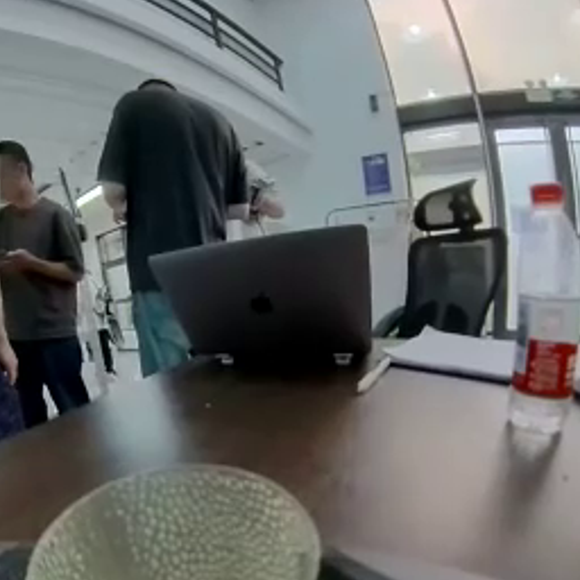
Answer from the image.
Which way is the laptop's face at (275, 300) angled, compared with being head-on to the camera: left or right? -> Left.
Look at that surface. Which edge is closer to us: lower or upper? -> The upper edge.
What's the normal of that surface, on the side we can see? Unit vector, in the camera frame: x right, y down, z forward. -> (-0.11, 0.62, -0.78)
